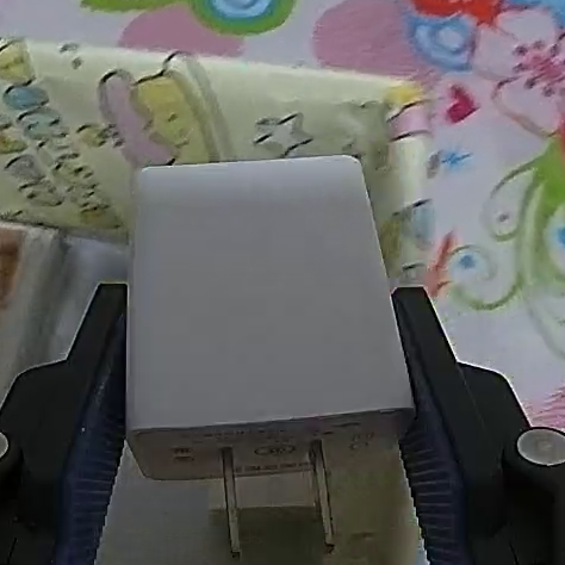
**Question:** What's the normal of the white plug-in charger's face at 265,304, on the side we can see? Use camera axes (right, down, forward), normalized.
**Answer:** [0.01, -0.51, -0.86]

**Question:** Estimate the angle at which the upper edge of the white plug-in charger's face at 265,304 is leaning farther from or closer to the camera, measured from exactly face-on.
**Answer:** 29 degrees farther

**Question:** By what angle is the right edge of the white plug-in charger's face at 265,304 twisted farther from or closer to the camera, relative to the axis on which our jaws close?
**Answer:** 1 degree closer

